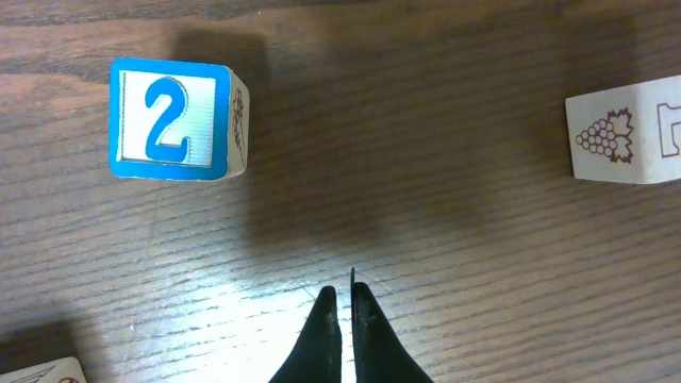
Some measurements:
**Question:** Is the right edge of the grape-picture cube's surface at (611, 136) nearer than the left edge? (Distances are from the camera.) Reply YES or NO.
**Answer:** YES

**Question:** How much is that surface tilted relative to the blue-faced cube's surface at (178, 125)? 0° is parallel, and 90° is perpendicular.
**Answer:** 90 deg

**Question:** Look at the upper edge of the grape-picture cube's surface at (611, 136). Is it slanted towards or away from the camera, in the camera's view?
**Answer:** towards the camera

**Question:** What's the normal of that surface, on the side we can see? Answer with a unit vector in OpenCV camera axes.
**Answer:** (-0.98, 0.18, -0.06)

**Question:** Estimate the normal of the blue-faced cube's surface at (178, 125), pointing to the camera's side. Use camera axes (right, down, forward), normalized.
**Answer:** (0.08, 0.09, -0.99)

